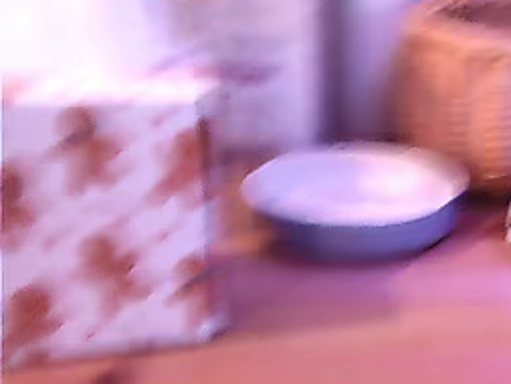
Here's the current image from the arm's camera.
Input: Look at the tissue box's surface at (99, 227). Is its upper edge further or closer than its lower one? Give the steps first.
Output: Normal (right, down, forward): x=0.12, y=0.37, z=-0.92
Result: closer
